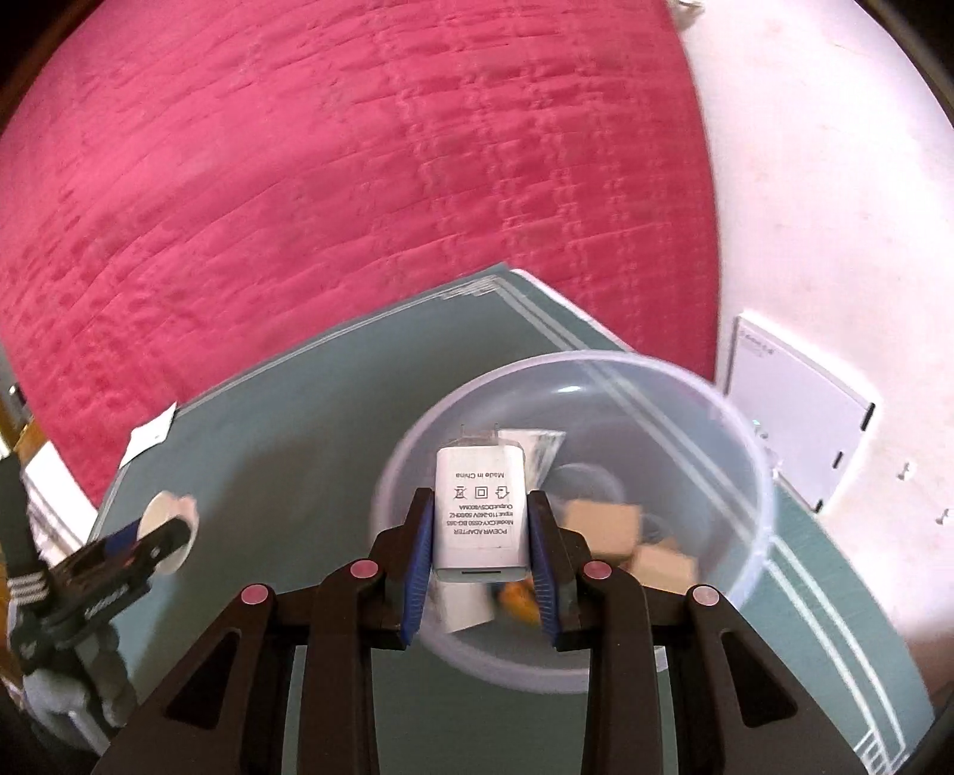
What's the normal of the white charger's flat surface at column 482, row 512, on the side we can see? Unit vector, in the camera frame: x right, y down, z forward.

[-0.04, -0.58, -0.81]

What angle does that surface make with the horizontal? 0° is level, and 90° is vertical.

21°

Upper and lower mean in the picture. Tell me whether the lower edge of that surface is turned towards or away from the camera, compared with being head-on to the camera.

towards the camera

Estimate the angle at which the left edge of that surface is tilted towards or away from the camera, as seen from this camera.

away from the camera by 1°

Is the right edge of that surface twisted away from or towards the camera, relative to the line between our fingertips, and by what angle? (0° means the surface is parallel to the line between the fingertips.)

towards the camera by 2°

